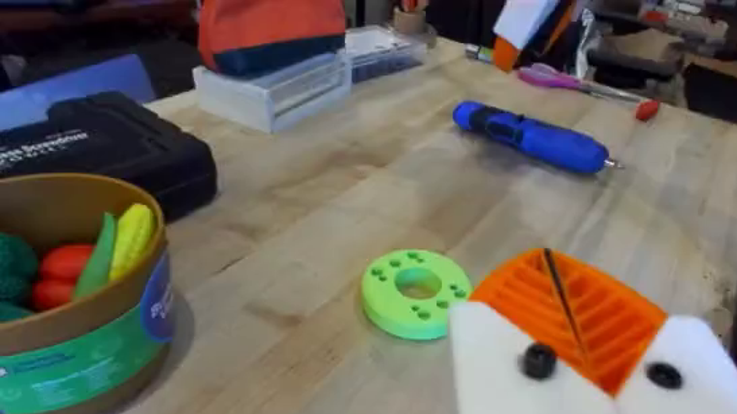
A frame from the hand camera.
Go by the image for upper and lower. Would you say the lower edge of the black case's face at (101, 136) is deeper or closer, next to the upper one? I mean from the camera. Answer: Closer.
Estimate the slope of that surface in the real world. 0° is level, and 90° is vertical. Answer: 0 deg.
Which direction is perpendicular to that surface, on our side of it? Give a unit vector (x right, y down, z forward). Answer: [0.04, -0.83, -0.56]
